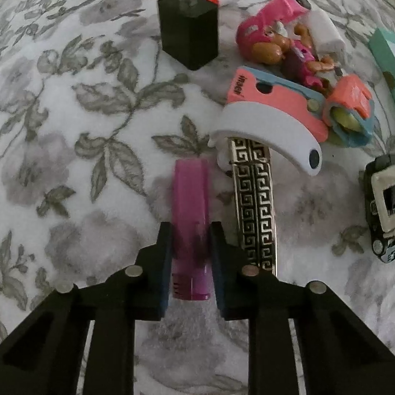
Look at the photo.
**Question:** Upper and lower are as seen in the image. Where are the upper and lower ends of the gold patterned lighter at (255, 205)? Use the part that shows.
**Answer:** (247, 135) and (259, 276)

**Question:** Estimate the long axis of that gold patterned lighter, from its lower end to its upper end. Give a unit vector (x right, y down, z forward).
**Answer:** (-0.09, -1.00, 0.00)

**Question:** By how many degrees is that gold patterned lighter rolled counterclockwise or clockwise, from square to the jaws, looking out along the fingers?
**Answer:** CCW by 6°.

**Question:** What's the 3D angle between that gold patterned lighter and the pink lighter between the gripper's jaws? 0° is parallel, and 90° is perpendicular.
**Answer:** 12°.

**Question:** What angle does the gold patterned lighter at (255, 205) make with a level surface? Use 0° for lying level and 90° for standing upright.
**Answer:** 10°.

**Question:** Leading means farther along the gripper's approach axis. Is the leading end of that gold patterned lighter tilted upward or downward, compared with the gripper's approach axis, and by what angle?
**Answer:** Up by 68°.

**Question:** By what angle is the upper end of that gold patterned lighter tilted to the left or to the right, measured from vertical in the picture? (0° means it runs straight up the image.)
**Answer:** Left by 5°.

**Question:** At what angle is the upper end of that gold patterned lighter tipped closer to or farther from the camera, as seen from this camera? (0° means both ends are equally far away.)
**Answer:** Closer by 4°.

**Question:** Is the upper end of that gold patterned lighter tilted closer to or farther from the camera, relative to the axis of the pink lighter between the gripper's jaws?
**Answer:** Closer.

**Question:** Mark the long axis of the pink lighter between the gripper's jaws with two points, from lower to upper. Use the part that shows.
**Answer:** (192, 300) and (188, 159)

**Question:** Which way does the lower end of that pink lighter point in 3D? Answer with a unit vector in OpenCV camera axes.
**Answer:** (0.03, 0.98, -0.19)

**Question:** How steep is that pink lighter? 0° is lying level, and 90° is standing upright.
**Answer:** 1°.

